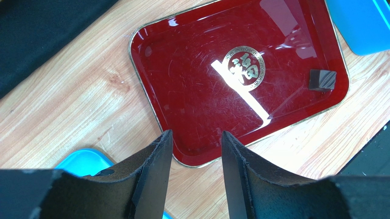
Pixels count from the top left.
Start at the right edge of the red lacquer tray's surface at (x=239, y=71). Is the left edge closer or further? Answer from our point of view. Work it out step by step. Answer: Normal (right, down, forward): (0.12, 0.03, -0.99)
Result: Closer.
